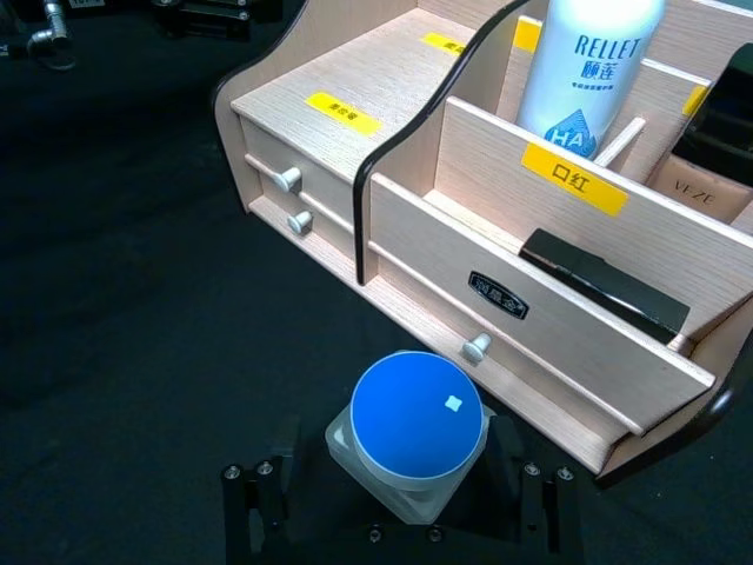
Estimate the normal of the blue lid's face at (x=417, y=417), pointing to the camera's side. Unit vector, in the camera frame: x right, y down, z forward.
[-0.02, -0.60, -0.80]
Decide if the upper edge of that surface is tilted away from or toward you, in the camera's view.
away from me
